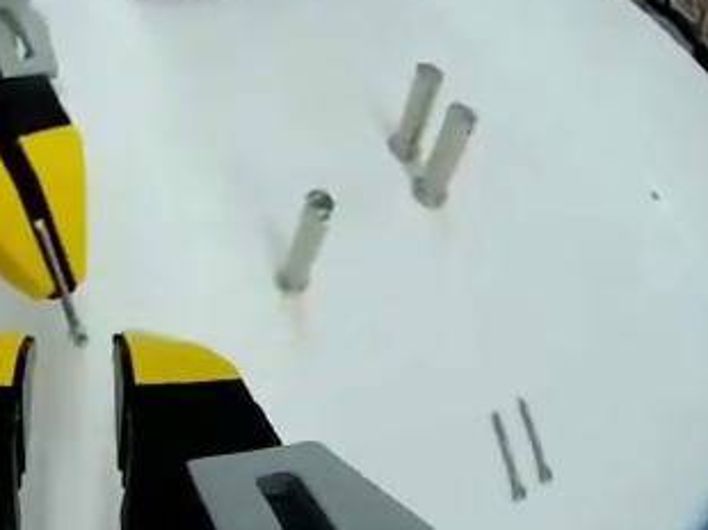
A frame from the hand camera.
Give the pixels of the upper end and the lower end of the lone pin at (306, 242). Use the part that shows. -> (324, 191) and (286, 293)
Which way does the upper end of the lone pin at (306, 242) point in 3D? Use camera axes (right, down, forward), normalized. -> (0.30, -0.56, -0.77)
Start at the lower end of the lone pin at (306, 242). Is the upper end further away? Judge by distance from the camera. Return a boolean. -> false
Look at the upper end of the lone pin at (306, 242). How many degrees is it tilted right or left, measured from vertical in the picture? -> 21° right
